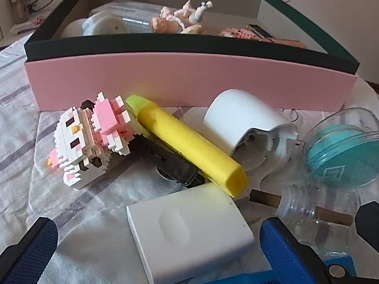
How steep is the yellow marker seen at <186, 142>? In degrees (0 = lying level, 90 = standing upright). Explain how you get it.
Ends: left <126, 98>; right <245, 187>
Axis, right to left (right, down, forward): [-0.63, -0.47, 0.62]
Up: [0.14, -0.66, -0.74]
Result: 14 deg
